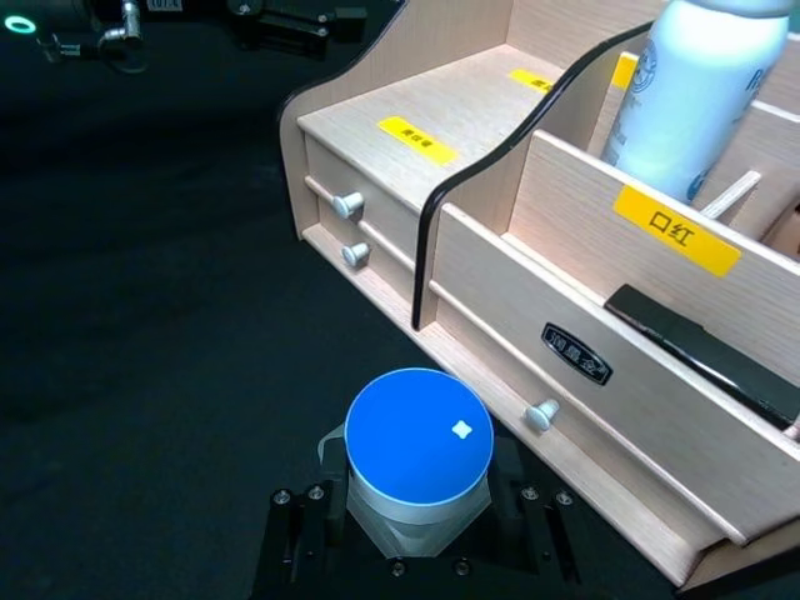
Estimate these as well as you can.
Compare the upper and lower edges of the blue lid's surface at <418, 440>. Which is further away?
upper
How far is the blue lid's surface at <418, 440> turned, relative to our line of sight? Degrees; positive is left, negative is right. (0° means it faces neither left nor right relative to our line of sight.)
-3
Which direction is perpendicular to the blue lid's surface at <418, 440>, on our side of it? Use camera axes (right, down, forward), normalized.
x=0.01, y=-0.67, z=-0.75
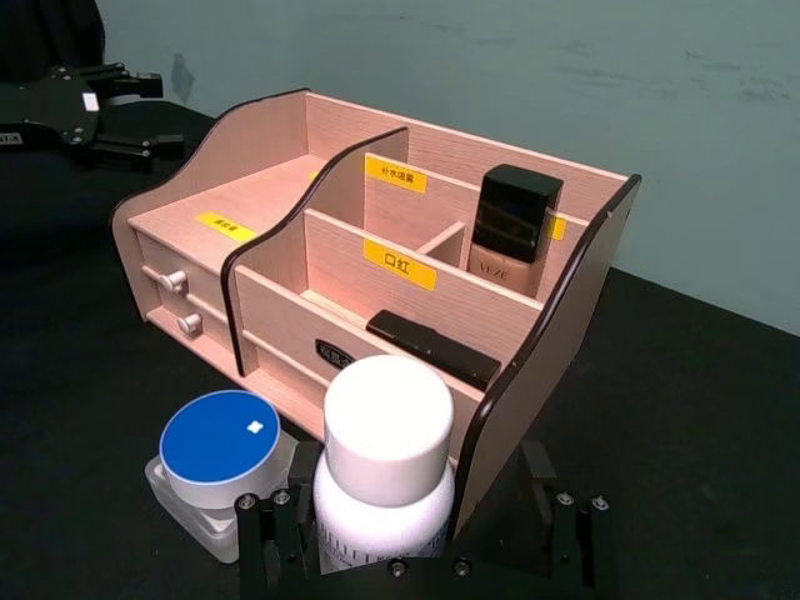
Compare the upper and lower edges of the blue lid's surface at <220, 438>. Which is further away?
upper
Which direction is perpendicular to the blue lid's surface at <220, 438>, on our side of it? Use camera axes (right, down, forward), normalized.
x=0.03, y=-0.80, z=-0.60
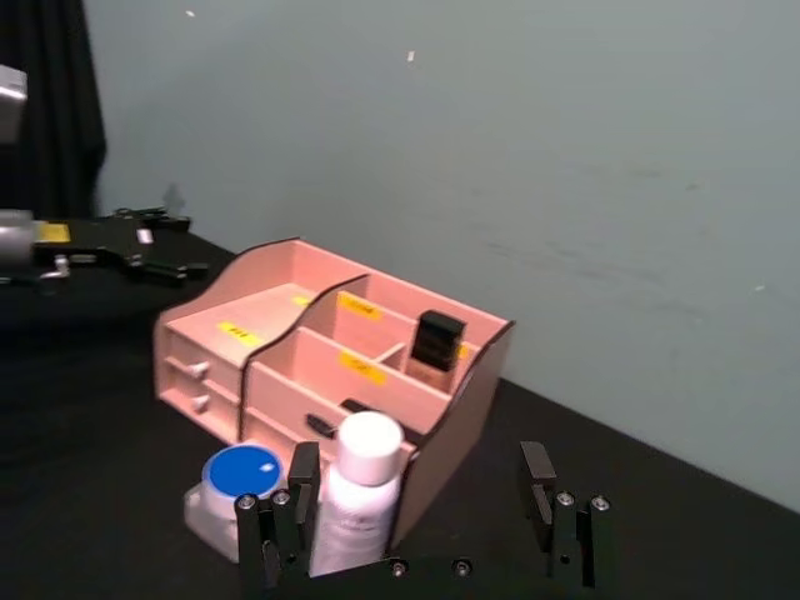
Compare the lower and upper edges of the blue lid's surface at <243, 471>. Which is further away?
upper
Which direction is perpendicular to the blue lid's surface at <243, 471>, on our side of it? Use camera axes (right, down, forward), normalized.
x=0.16, y=-0.91, z=-0.39
